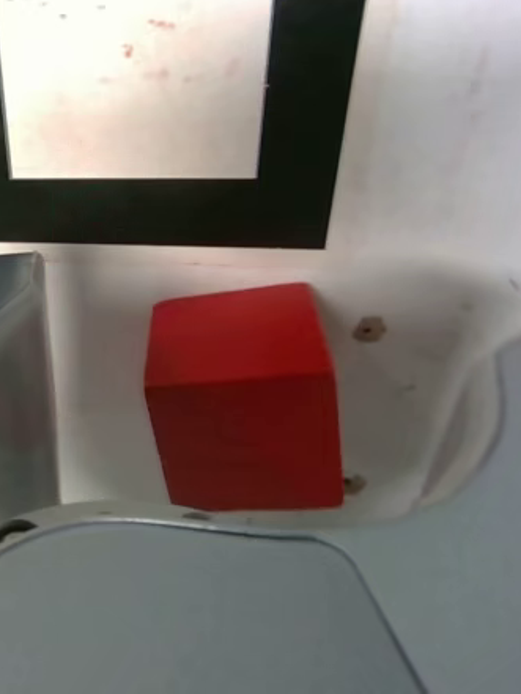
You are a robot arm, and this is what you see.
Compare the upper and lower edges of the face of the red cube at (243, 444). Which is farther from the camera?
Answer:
lower
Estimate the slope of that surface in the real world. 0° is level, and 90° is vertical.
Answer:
2 deg
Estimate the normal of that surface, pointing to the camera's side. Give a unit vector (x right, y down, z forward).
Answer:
x=0.09, y=0.51, z=-0.85
